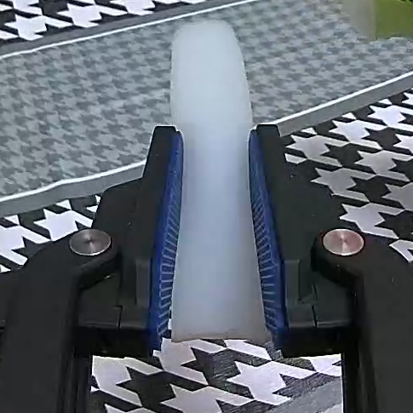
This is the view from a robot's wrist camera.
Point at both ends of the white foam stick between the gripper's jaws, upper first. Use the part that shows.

(204,18) and (224,347)

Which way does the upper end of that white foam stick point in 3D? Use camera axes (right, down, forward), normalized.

x=-0.04, y=-0.84, z=0.53

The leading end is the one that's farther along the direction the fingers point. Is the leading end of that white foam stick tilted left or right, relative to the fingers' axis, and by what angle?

2 degrees left

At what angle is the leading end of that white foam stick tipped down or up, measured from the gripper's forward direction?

20 degrees up

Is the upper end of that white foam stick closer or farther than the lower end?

farther

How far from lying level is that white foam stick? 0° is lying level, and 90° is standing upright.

2 degrees

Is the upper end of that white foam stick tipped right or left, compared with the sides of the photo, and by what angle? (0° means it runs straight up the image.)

3 degrees left

